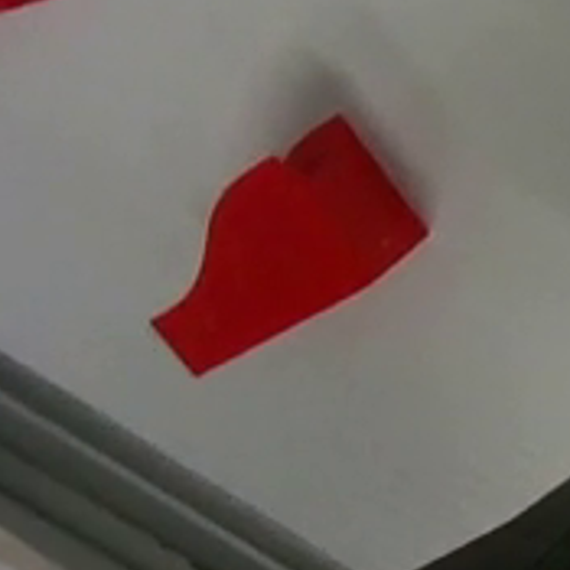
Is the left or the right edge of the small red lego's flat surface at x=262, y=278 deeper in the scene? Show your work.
Normal (right, down, forward): (-0.50, 0.43, -0.75)
Result: The left edge
